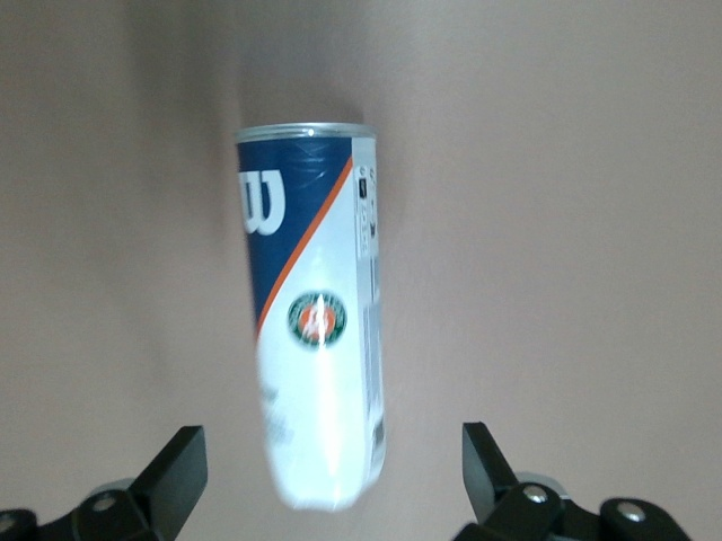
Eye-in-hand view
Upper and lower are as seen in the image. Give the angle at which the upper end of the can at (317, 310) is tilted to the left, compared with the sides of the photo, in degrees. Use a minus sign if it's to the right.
4
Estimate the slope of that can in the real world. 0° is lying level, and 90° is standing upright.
4 degrees.
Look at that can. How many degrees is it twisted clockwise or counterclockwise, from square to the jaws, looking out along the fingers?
2 degrees CCW.
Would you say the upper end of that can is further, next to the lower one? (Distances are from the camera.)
Nope.
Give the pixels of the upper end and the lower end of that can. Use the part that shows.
(305, 123) and (331, 510)
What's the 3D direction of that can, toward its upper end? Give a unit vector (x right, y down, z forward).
x=-0.05, y=-0.98, z=-0.19
